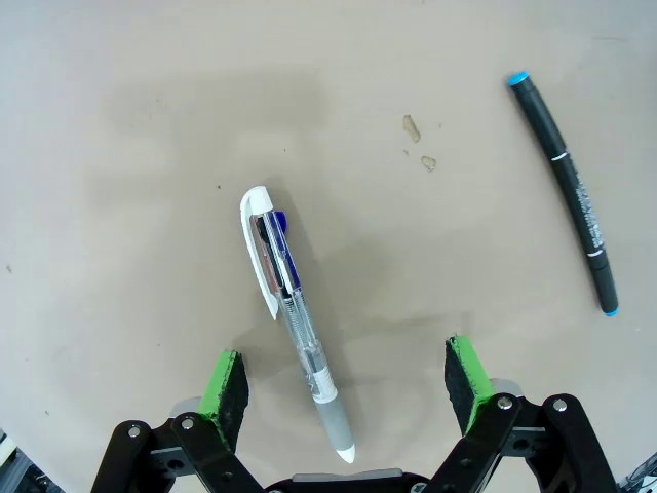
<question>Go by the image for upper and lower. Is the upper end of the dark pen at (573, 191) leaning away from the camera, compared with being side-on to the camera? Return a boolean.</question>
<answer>false</answer>
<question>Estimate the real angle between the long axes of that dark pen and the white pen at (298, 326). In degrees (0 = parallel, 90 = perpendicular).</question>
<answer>20°</answer>
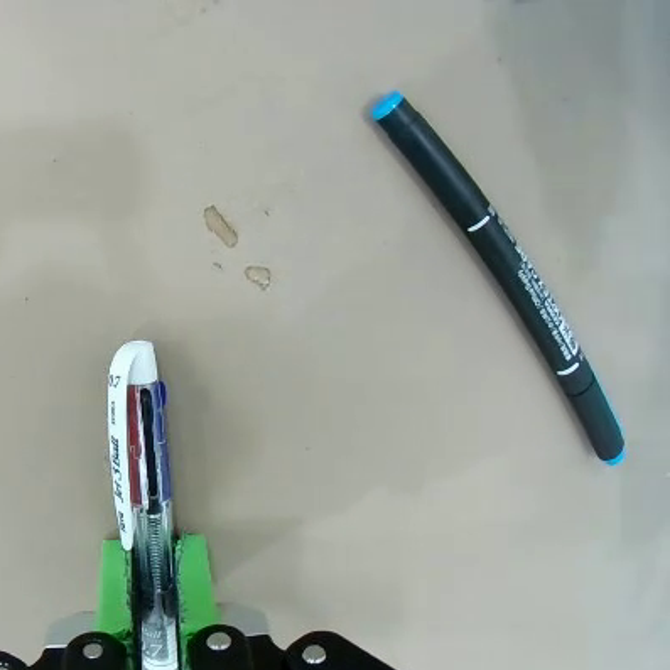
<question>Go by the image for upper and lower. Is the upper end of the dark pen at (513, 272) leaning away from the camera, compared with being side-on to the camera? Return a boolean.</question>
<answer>false</answer>
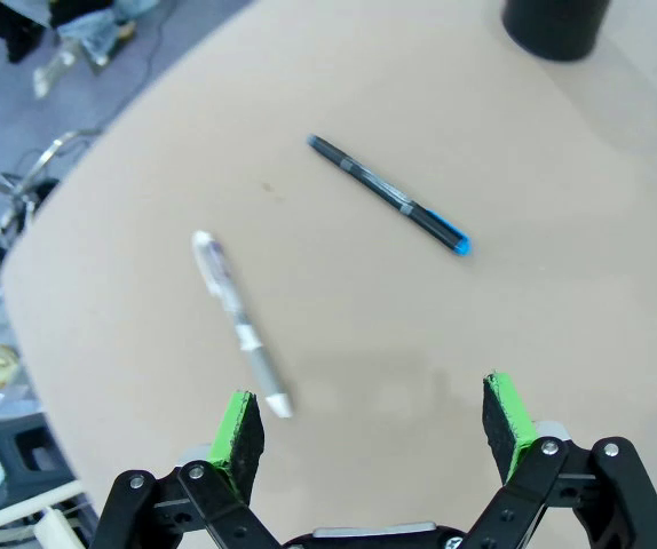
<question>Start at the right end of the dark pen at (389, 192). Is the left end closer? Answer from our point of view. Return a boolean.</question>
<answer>false</answer>
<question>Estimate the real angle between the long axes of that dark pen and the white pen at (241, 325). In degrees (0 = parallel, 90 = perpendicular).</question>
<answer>20°</answer>
